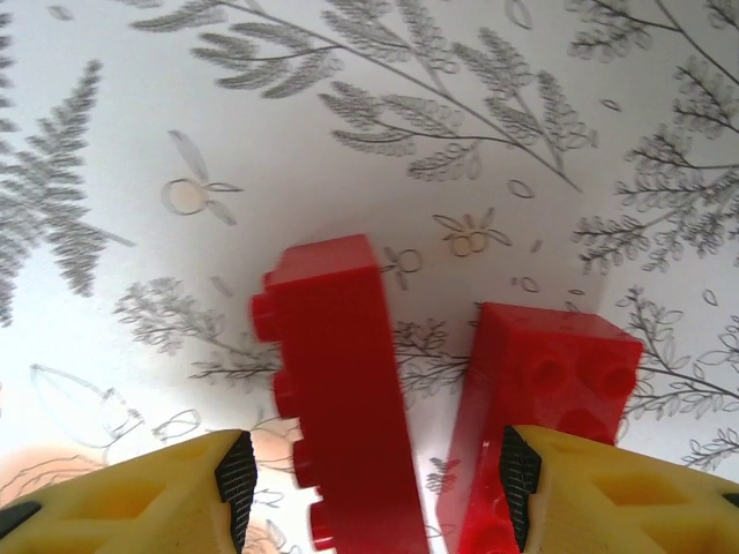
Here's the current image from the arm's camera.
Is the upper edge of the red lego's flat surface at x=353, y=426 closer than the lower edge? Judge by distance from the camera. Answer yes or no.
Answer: yes
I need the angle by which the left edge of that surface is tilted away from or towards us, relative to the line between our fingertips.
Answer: towards us by 1°
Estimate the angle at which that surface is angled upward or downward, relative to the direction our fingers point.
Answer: upward by 7°
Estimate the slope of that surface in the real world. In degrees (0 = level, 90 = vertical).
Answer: 6°
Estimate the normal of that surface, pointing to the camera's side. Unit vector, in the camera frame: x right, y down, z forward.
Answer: [0.01, 0.32, -0.95]
